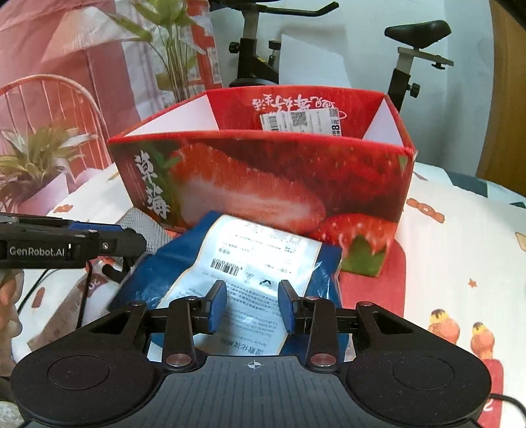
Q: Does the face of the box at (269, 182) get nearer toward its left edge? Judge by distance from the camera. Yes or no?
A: No
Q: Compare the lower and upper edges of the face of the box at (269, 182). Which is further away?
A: Lower
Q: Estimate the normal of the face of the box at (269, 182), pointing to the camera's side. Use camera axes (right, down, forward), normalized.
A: x=-0.37, y=0.60, z=-0.71
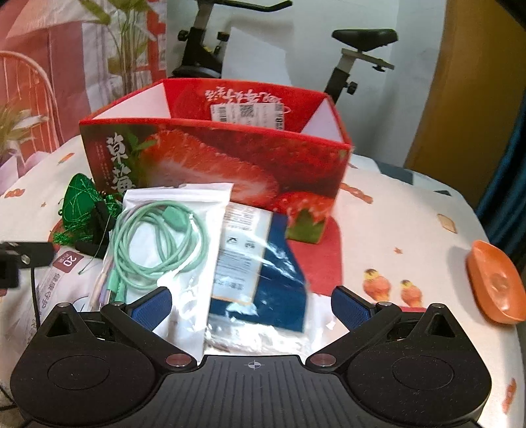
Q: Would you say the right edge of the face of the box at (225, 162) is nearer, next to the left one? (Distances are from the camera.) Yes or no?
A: Yes
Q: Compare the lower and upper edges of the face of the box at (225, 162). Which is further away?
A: Lower
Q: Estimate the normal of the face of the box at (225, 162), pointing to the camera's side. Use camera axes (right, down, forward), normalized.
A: x=-0.15, y=0.64, z=-0.75
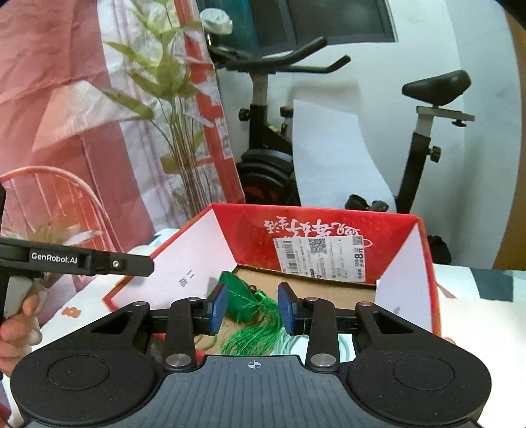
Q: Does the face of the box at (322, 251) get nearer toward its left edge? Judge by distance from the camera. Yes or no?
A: No
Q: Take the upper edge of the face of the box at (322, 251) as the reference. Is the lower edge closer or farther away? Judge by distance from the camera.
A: Farther away
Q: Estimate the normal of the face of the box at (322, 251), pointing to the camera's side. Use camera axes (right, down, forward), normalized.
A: x=-0.42, y=0.41, z=-0.81
